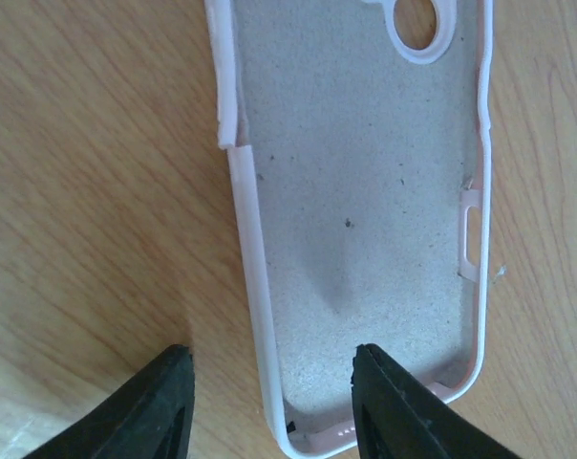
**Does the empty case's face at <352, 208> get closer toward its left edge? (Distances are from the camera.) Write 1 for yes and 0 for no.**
1

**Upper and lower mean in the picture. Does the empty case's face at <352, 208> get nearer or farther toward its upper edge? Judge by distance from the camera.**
nearer

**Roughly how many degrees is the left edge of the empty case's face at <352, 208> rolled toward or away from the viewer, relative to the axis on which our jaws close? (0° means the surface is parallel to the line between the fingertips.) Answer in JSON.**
{"direction": "toward", "degrees": 23}

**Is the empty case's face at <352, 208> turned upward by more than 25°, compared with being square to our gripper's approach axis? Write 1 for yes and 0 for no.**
0

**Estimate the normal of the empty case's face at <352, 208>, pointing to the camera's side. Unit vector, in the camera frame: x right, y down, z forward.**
[0.42, 0.17, -0.89]

